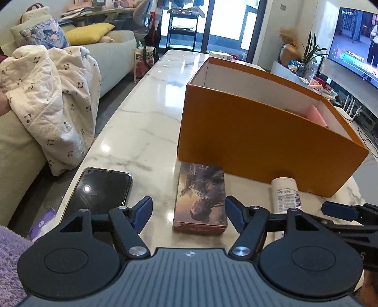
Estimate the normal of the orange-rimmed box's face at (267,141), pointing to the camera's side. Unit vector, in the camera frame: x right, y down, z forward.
[-0.21, 0.64, -0.74]
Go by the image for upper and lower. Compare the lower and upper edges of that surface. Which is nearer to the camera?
Upper.
